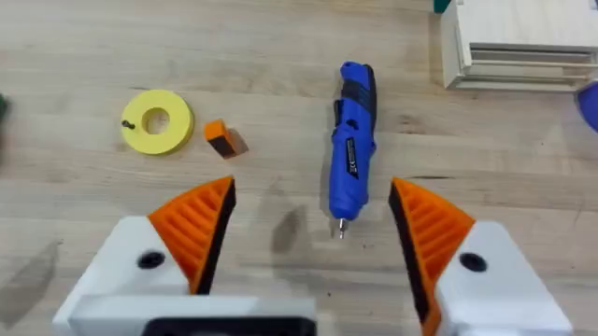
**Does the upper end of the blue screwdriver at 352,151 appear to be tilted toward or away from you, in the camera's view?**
Away

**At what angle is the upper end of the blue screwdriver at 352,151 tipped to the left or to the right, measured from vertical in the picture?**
Right by 6 degrees

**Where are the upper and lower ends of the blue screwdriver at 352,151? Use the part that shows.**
361,62 and 342,238

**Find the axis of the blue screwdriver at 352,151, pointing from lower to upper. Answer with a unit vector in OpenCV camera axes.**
[0.14, -0.96, 0.23]

